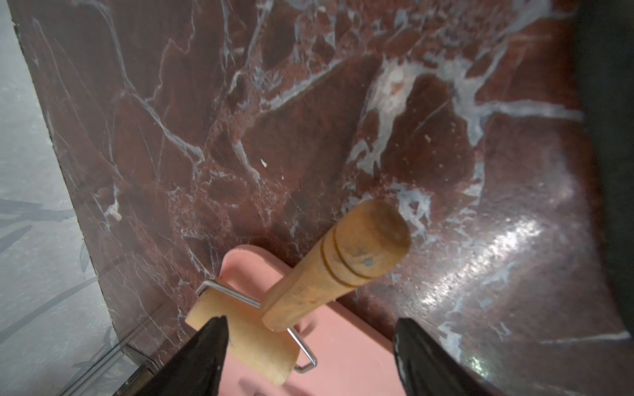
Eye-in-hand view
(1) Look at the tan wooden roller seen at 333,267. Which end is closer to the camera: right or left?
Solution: The right end
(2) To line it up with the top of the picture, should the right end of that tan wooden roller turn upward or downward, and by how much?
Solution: Turn it 38 degrees downward
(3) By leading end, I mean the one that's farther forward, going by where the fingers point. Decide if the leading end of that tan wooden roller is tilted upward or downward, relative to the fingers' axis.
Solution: Downward
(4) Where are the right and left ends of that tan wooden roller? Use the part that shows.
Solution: 400,215 and 263,322
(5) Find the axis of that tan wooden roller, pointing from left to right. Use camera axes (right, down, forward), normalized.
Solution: [0.54, -0.60, -0.59]
